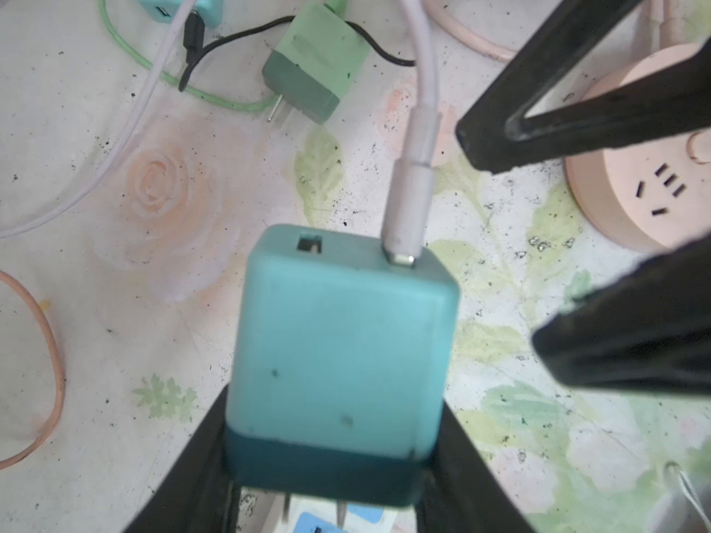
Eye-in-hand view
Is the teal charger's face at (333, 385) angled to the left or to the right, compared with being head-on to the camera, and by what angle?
0°
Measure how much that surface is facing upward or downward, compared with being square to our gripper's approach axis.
19° upward
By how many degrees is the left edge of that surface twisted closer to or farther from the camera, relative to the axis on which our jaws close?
1° farther from the camera
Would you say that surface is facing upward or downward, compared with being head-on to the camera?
downward
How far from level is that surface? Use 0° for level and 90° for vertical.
11°
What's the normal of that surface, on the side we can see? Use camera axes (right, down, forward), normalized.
(0.06, 0.30, -0.95)
